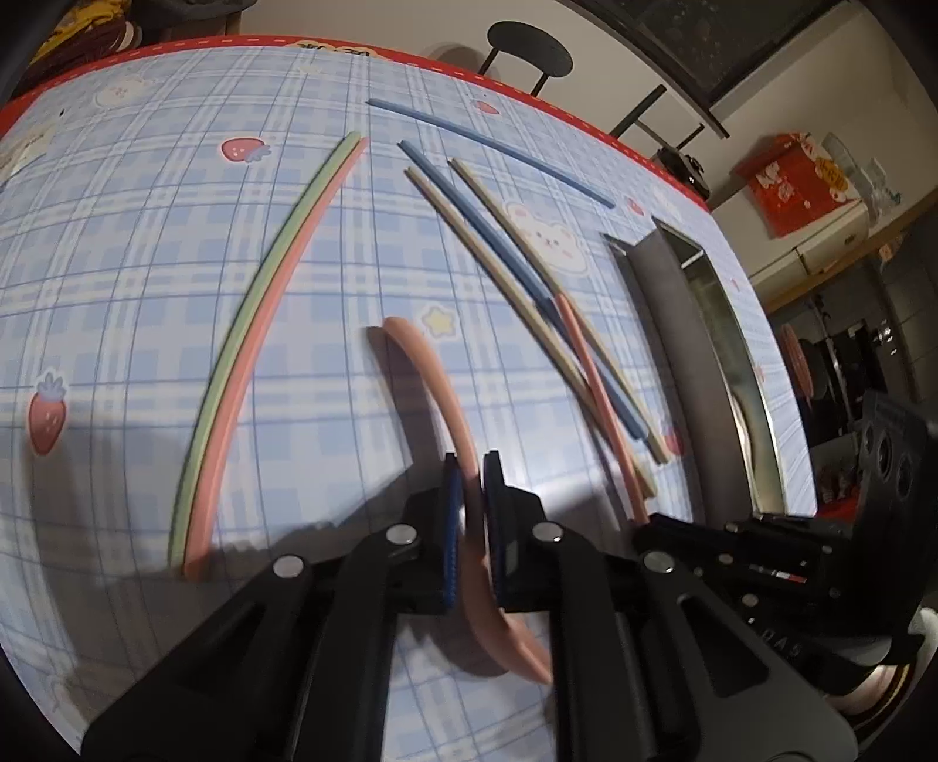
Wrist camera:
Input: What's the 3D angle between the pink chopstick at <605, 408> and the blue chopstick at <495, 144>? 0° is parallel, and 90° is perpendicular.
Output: 68 deg
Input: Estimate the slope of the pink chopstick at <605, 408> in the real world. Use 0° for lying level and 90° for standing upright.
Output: 1 deg
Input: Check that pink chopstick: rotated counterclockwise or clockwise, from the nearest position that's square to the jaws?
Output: Counterclockwise
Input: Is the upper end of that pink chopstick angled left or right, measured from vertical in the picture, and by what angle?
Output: Left by 21 deg
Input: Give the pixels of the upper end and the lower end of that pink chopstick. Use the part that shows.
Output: <557, 294> and <643, 524>
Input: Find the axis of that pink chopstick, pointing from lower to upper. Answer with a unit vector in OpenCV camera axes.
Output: [-0.33, -0.92, 0.19]
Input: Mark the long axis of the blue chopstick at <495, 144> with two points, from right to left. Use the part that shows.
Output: <615, 207> and <367, 100>
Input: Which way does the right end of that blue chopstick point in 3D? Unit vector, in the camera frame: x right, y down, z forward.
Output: [0.90, 0.17, 0.41]
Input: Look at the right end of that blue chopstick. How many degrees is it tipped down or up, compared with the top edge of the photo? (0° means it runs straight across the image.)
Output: Down by 23 deg
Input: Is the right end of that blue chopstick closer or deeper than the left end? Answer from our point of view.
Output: Deeper
